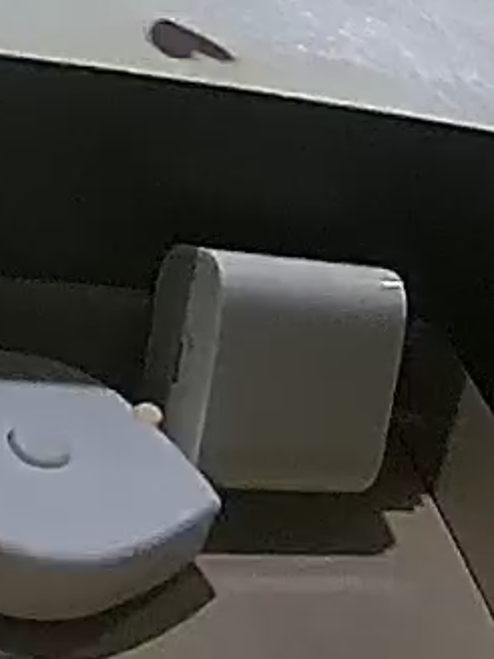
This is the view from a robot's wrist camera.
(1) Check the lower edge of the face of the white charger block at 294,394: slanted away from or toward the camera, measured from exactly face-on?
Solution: Away.
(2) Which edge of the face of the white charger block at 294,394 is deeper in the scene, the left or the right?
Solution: Right.
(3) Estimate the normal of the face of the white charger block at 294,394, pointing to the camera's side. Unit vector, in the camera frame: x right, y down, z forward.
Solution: x=0.47, y=0.22, z=-0.85
